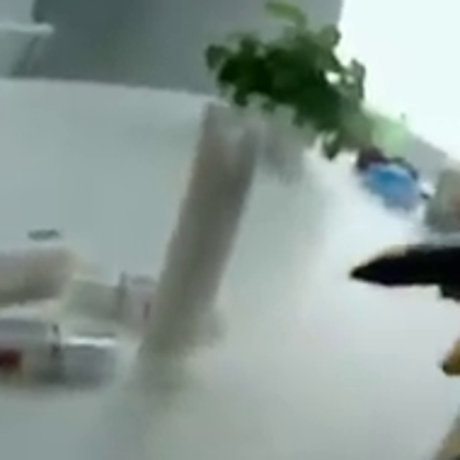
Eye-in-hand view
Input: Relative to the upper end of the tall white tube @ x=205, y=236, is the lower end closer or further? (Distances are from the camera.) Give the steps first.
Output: Ends: lower x=164, y=363; upper x=239, y=109
Axis, upper to lower (right, down, forward): [-0.30, 0.90, 0.32]
Result: Further.
